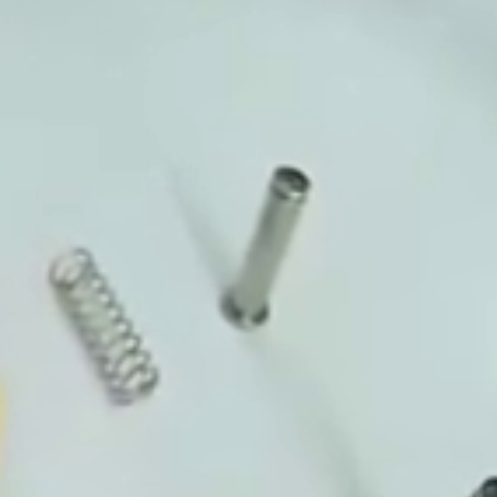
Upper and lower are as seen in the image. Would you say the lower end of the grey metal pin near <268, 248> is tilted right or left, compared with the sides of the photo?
Left.
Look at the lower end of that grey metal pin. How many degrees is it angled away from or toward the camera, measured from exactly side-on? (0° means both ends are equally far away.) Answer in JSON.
{"direction": "away", "degrees": 45}
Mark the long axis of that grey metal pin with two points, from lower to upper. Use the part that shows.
<237, 326> and <295, 169>
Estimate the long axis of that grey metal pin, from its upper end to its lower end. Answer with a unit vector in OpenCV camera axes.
x=-0.25, y=0.67, z=0.70
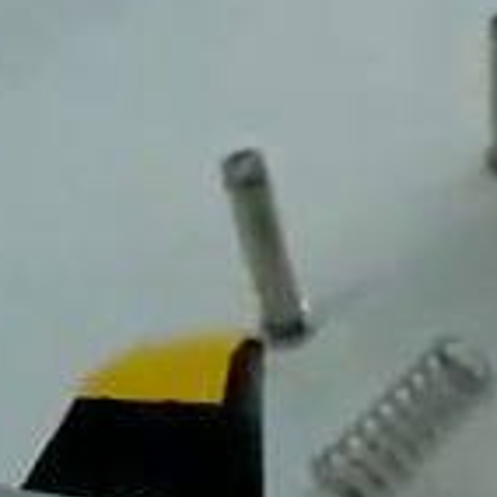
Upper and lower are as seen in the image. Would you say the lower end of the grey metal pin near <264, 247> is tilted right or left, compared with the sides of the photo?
Right.
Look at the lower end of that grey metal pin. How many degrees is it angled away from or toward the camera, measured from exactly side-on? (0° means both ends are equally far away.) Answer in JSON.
{"direction": "away", "degrees": 42}
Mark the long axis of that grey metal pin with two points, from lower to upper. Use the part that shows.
<294, 343> and <239, 150>
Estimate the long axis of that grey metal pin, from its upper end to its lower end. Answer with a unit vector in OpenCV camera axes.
x=0.21, y=0.73, z=0.65
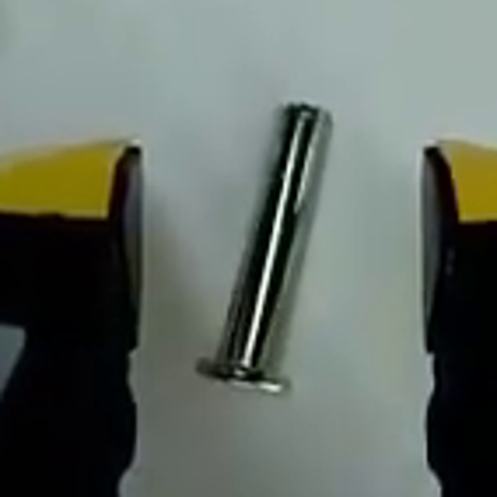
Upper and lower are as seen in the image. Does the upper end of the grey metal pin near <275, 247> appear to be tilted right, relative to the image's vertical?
Yes.
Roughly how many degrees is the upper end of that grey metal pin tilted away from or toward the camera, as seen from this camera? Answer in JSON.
{"direction": "away", "degrees": 11}
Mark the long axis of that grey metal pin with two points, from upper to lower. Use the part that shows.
<308, 105> and <238, 386>
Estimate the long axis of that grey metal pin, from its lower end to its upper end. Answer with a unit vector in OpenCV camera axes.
x=0.24, y=-0.96, z=0.17
